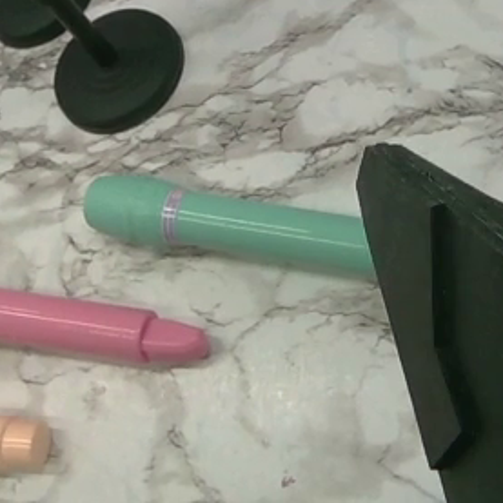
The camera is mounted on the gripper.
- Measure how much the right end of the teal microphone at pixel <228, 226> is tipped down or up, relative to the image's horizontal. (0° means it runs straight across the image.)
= 9 degrees down
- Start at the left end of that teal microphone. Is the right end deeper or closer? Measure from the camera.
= closer
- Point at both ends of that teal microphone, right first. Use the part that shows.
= <376, 250> and <84, 202>
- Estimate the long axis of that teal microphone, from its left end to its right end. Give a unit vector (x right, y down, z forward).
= [0.95, 0.15, -0.27]
